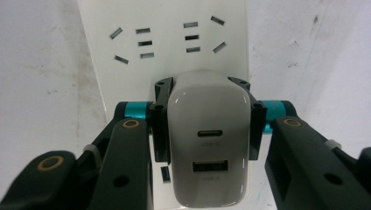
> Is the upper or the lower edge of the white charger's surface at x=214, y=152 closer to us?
The upper edge.
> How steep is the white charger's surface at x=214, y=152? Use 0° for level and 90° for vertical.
3°.
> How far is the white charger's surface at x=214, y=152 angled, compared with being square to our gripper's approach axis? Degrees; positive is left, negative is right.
0
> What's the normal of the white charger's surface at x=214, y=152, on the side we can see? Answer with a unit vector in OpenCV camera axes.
(0.01, 0.23, -0.97)
